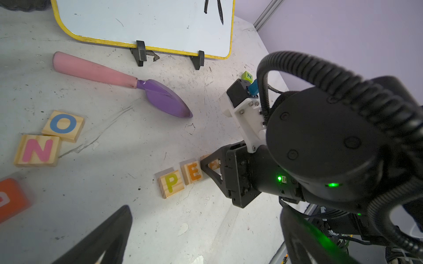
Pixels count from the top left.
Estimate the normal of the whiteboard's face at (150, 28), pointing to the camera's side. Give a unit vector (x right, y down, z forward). x=0.63, y=0.25, z=-0.73
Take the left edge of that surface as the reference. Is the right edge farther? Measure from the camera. yes
